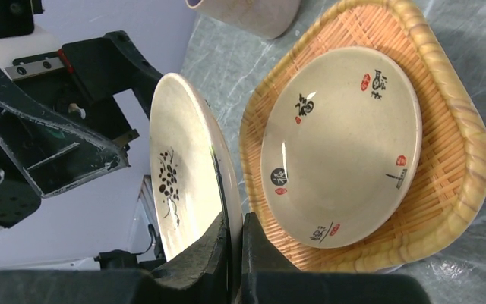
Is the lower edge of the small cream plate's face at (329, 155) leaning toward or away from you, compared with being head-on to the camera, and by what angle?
13 degrees toward
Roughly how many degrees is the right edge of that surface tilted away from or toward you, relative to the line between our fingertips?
54 degrees toward
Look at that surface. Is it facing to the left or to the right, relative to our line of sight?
Left
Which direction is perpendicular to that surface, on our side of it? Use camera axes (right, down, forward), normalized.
(-0.83, -0.17, -0.54)
